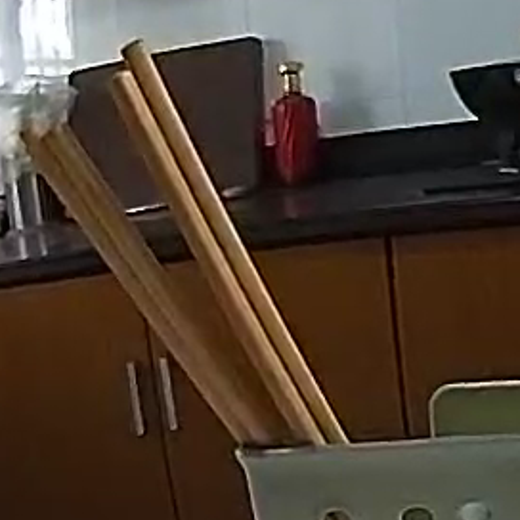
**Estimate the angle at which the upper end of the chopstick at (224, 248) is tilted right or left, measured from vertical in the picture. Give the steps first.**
Ends: upper (123, 45); lower (332, 448)
Result: Left by 27 deg

